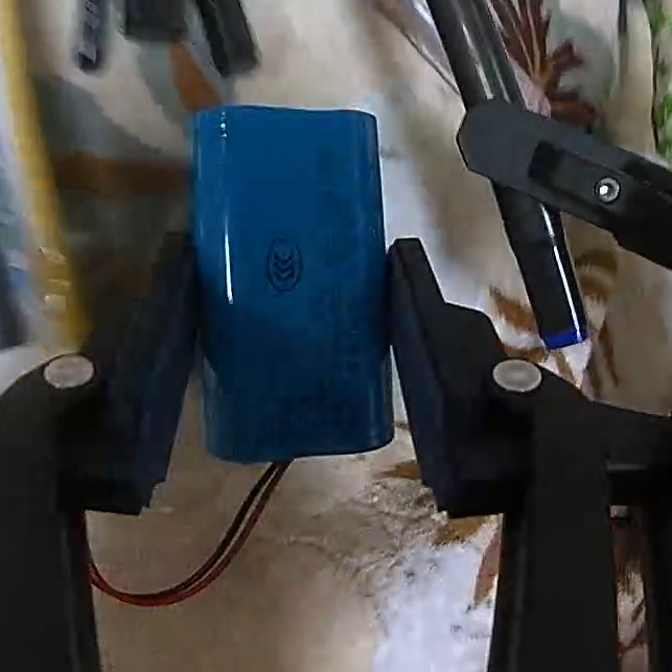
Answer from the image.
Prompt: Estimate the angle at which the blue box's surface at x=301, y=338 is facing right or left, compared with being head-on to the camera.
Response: 5° right

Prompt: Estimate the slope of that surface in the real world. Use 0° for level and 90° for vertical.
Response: 23°

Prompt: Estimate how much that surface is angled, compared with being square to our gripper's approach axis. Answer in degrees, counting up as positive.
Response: 38

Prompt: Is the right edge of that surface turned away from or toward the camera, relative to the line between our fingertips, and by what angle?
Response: 4° away

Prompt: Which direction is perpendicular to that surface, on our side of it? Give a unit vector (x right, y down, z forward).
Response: (0.14, -0.01, -0.99)

